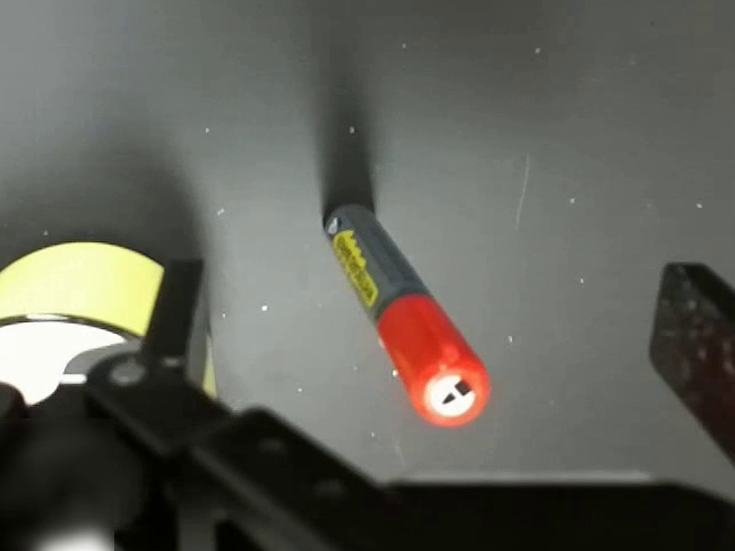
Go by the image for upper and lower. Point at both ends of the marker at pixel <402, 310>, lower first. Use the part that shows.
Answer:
<469, 421> and <340, 206>
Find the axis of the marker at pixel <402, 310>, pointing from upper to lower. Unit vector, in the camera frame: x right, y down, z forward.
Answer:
[0.21, 0.37, -0.90]
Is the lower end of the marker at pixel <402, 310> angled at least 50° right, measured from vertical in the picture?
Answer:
No
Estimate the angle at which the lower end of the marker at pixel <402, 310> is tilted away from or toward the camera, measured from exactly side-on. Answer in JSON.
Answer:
{"direction": "toward", "degrees": 64}
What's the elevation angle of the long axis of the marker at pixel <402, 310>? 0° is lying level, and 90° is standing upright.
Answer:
87°
